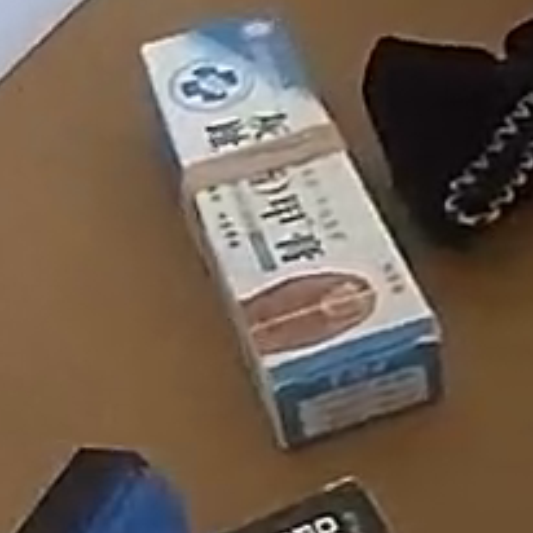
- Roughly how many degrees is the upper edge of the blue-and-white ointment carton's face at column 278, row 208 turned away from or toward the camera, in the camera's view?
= 50 degrees away
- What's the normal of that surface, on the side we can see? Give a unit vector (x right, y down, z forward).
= x=-0.15, y=-0.73, z=-0.67
